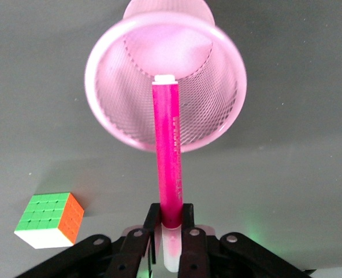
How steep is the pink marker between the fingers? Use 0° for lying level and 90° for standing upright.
27°
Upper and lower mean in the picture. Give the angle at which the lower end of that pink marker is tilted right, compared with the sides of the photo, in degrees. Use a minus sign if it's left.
3
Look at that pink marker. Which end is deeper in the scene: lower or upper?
lower
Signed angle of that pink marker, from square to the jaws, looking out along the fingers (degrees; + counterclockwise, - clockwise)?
0
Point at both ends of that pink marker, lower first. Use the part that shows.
<172, 228> and <164, 75>
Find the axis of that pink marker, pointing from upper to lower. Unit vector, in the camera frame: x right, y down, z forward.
[0.04, 0.96, 0.27]
